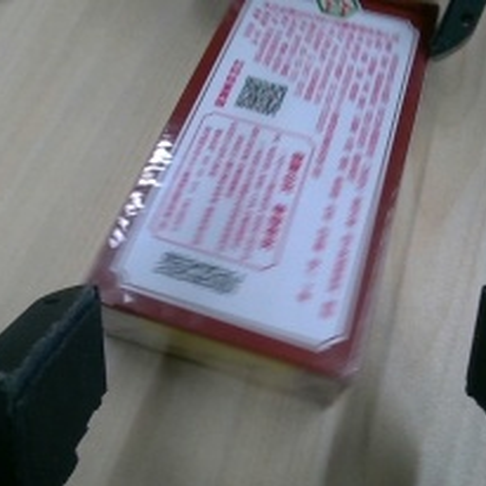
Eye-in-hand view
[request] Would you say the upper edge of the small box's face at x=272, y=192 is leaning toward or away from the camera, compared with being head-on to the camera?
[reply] Away
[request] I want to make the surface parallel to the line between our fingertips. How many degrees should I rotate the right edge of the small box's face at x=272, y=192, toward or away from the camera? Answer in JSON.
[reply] {"turn": "toward", "degrees": 2}
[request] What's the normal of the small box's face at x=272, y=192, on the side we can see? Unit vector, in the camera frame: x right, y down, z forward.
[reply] x=0.04, y=-0.48, z=-0.88
